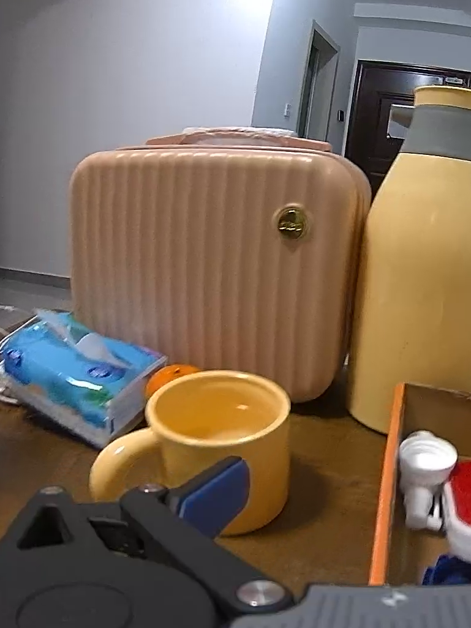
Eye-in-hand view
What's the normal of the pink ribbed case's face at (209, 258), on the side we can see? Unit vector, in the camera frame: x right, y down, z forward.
[-0.38, 0.29, -0.88]
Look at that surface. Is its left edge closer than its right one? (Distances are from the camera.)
nope
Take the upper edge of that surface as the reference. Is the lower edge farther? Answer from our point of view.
yep
